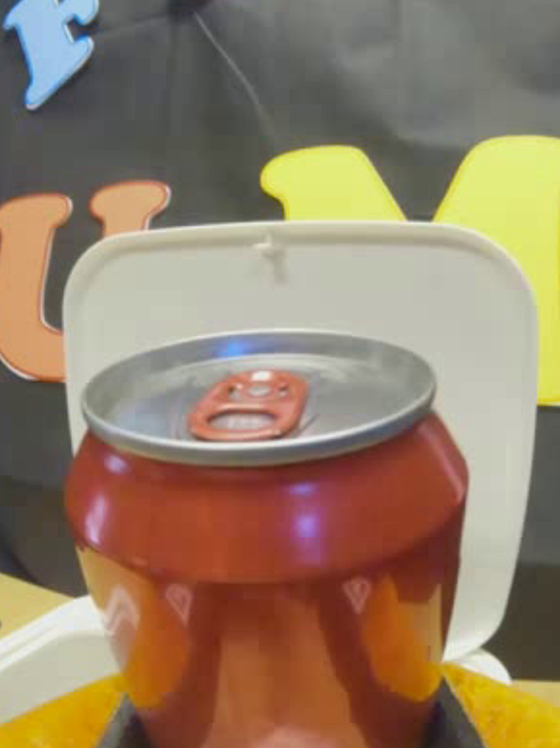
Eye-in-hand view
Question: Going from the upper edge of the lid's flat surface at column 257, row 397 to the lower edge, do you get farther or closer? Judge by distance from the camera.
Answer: closer

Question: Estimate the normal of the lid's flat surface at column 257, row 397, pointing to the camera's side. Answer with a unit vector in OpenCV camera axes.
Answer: (-0.05, -0.92, -0.38)

